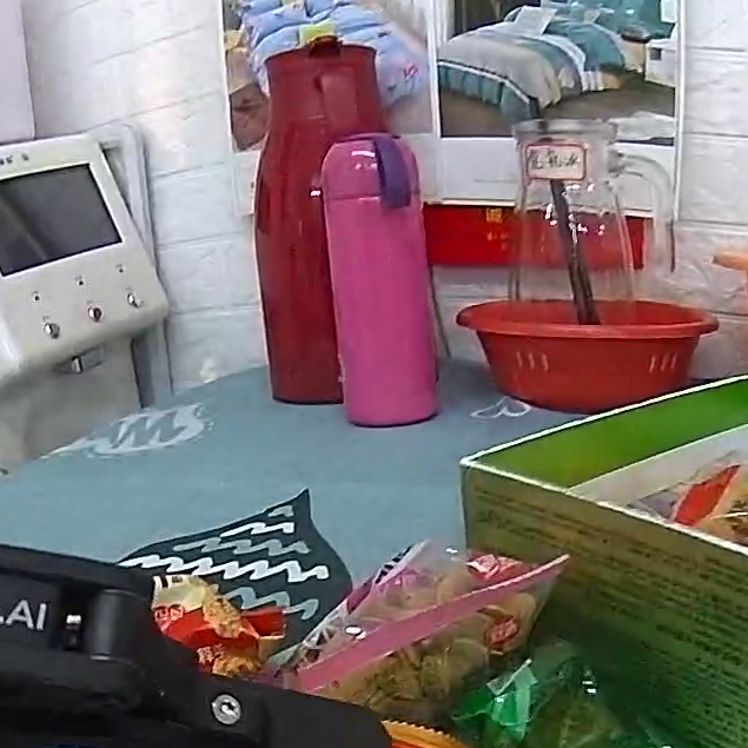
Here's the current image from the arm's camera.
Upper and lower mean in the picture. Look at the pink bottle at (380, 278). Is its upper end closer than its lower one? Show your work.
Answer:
Ends: upper (364, 134); lower (396, 425)
Axis, lower to upper (right, down, forward): (-0.11, -0.96, -0.25)
Result: Yes.
